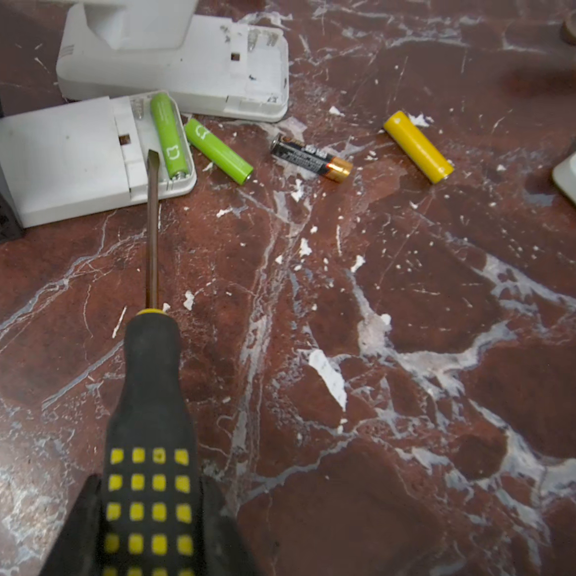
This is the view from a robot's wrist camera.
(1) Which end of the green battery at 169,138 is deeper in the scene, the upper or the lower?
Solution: The upper end.
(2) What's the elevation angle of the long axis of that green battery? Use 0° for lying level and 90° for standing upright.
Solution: 6 degrees.
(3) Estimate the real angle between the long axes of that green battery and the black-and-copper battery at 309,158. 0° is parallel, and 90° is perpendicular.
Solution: 54 degrees.
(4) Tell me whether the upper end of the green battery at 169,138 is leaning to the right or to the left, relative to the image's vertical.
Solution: To the left.
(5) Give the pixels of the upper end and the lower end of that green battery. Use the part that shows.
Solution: 158,93 and 179,179
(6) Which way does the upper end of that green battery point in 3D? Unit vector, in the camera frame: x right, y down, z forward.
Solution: (-0.27, -0.96, 0.08)
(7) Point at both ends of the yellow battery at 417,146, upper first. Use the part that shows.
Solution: 391,116 and 444,178
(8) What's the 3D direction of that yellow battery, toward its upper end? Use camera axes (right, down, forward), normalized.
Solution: (-0.56, -0.83, 0.01)
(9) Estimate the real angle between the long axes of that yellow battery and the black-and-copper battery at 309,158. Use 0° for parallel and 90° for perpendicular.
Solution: 36 degrees.
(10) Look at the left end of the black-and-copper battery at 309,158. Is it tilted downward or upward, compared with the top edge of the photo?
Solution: Upward.
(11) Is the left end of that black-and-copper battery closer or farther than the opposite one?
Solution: Closer.
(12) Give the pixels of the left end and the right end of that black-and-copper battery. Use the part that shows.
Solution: 271,143 and 349,174
